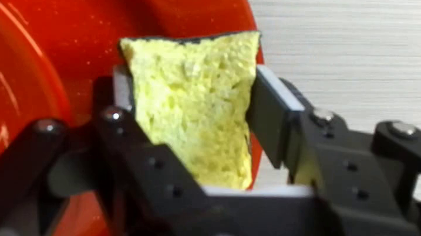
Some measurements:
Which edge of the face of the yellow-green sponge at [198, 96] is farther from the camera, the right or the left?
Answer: right
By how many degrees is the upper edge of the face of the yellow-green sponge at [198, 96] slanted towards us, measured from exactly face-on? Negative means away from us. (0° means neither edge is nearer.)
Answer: 7
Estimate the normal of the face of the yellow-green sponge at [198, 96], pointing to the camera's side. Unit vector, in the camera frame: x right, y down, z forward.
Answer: [0.27, 0.16, -0.95]
